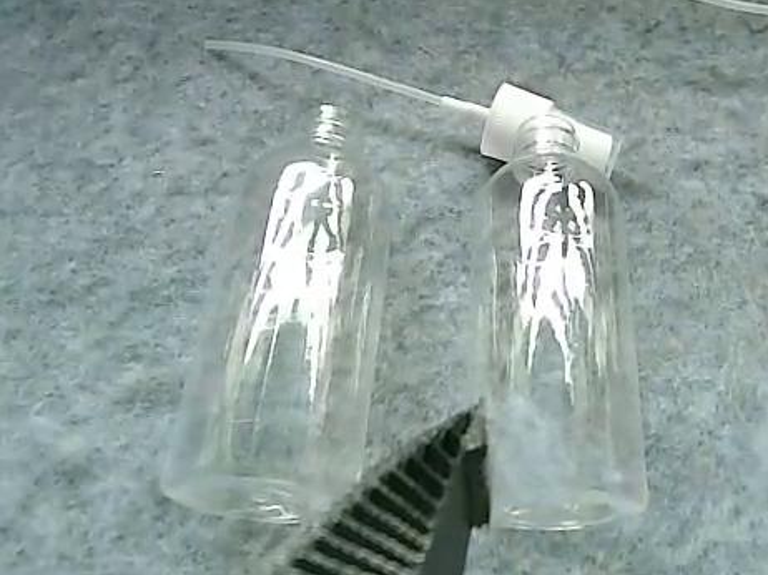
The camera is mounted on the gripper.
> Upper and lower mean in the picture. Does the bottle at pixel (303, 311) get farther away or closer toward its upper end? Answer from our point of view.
Farther away.
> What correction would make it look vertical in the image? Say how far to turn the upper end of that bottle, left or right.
Turn it left by 9 deg.
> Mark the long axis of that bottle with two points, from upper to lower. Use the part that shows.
(335, 106) and (269, 521)
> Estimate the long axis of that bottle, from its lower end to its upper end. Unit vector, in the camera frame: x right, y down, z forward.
x=0.09, y=-0.87, z=0.48
